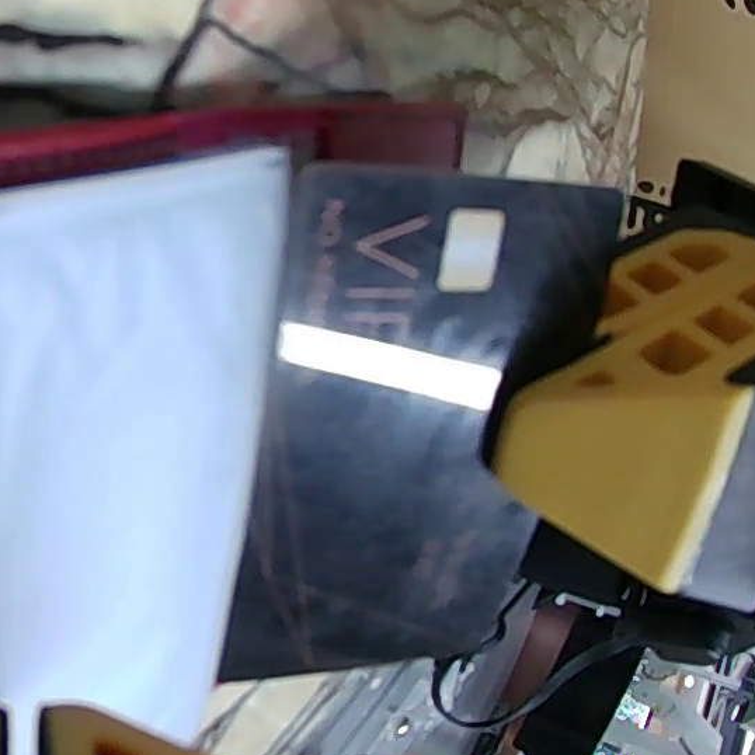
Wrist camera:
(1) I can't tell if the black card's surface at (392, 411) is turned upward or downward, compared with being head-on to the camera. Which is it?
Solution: downward
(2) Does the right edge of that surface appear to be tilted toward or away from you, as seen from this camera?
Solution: away from me
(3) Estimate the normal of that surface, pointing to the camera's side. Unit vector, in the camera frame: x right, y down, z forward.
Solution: x=0.37, y=0.44, z=-0.82
